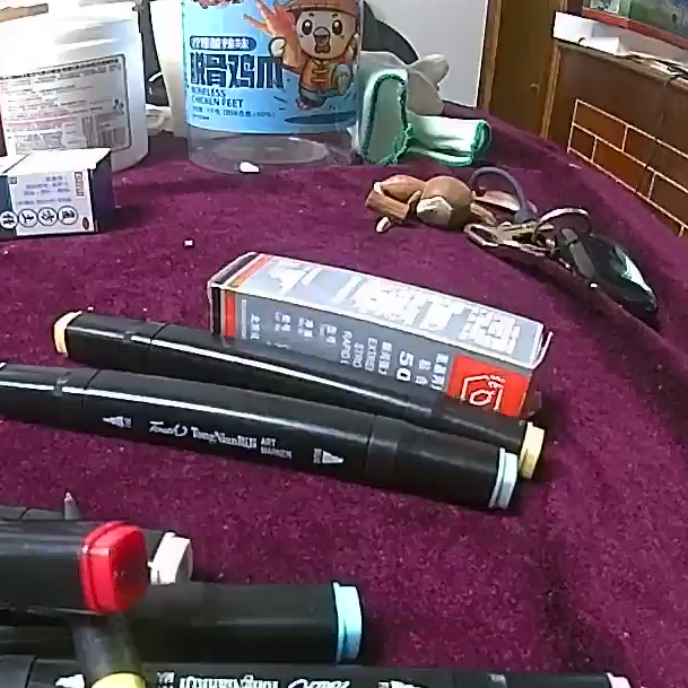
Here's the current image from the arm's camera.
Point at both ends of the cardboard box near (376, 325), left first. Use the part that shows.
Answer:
(209, 285) and (540, 379)
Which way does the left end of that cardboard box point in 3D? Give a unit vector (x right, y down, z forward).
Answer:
x=-0.92, y=-0.26, z=0.28
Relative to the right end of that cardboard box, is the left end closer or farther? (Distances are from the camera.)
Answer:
Farther.
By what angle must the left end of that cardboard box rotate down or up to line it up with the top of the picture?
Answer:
Turn it down by 16°.
